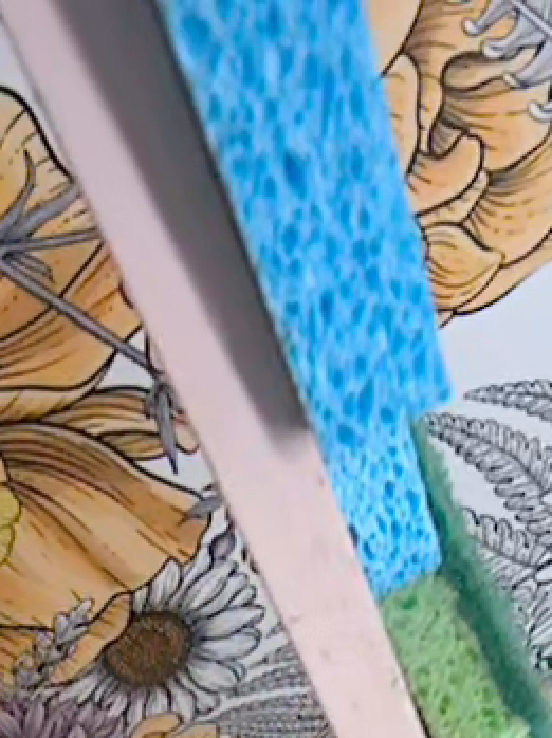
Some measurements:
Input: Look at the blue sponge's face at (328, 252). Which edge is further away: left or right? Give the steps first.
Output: Normal (right, down, forward): (0.37, 0.60, -0.71)
Result: the right edge
